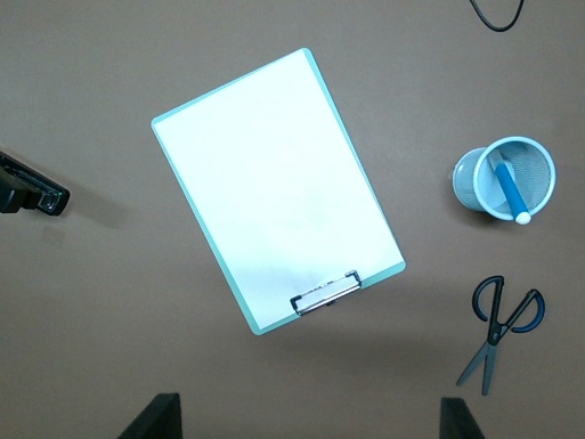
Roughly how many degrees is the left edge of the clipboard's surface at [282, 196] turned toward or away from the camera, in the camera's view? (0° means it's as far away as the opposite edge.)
away by 8 degrees
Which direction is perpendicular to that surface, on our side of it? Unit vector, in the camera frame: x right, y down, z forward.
x=-0.11, y=0.04, z=-0.99
